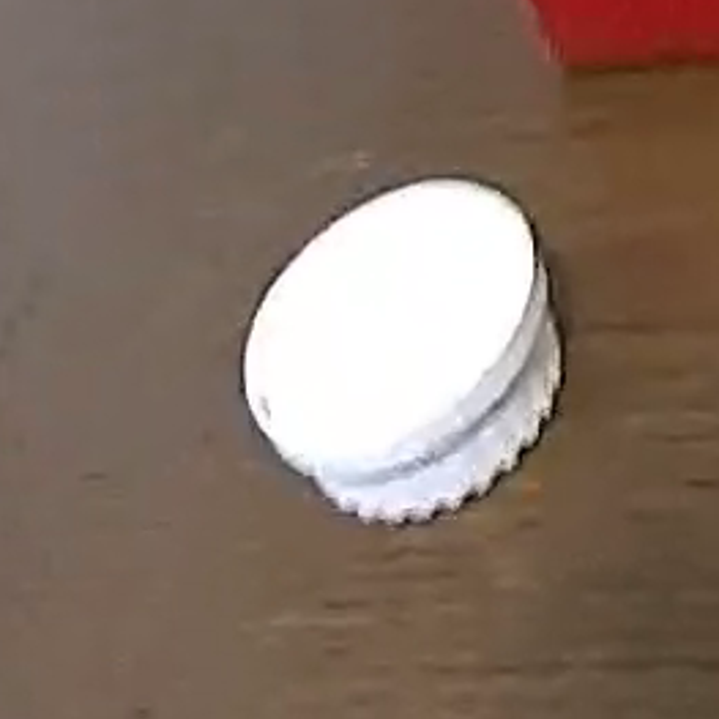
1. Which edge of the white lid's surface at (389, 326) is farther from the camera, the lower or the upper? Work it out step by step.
Normal (right, down, forward): (-0.44, -0.64, -0.63)
Result: Upper
